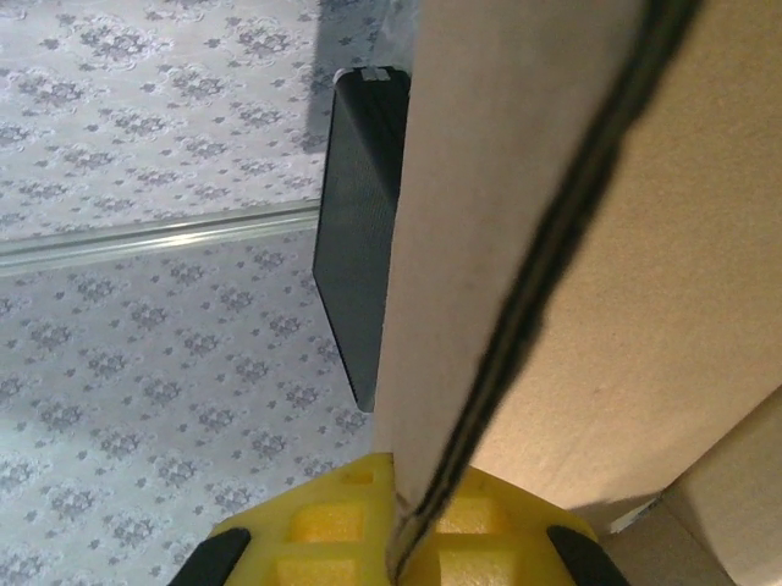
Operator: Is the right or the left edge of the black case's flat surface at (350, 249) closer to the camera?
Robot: Right.
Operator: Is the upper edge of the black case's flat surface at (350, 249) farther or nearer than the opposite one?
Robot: Nearer.
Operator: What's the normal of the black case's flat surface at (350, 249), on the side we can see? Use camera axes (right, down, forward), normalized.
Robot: x=-0.92, y=0.21, z=-0.34
